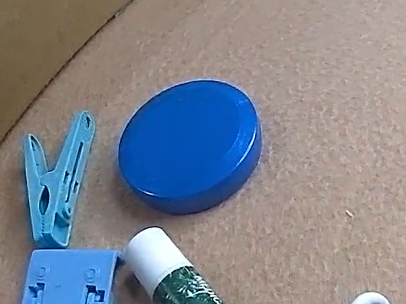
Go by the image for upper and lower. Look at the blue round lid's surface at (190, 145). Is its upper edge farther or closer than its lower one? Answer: Farther.
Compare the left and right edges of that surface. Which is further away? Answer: Left.
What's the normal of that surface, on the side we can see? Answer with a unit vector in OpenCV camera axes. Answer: (-0.27, -0.52, -0.81)
